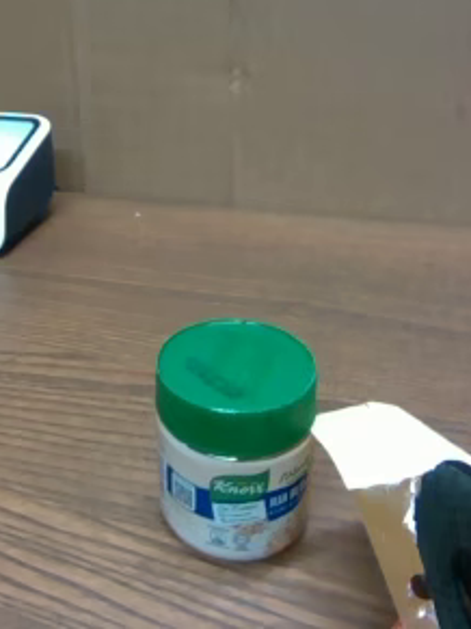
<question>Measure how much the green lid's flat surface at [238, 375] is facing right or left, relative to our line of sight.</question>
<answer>0°</answer>
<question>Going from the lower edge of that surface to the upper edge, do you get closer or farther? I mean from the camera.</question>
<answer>farther</answer>
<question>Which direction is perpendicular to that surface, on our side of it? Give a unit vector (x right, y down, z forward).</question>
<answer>[-0.01, -0.82, -0.57]</answer>
